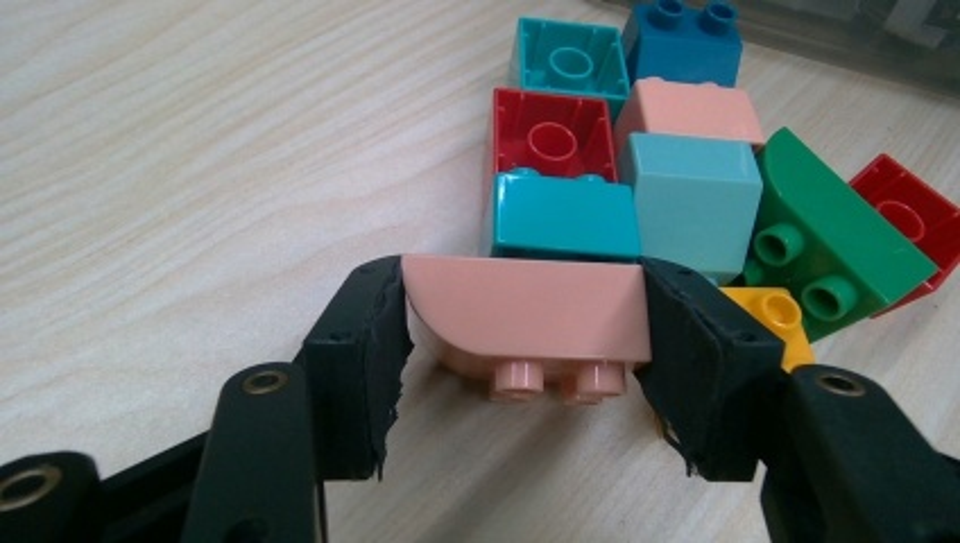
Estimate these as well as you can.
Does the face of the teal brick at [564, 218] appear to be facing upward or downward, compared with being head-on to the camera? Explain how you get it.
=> Normal (right, down, forward): (0.10, -0.42, -0.90)
Result: Upward
